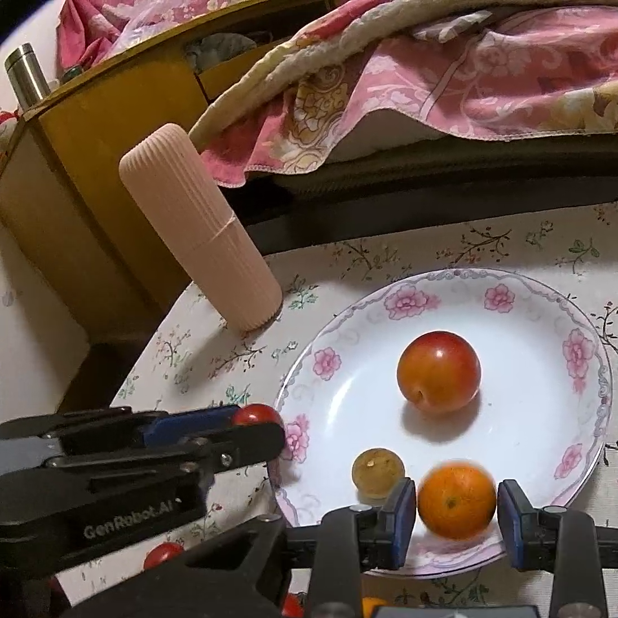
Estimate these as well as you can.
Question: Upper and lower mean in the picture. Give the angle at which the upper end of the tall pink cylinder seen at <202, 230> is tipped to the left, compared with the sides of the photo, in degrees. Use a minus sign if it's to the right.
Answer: 33

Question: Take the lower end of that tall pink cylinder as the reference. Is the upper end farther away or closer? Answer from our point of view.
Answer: closer

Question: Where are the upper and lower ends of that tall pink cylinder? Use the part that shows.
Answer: <146, 137> and <265, 322>

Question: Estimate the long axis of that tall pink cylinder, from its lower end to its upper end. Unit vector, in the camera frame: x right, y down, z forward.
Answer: [-0.45, -0.70, -0.56]

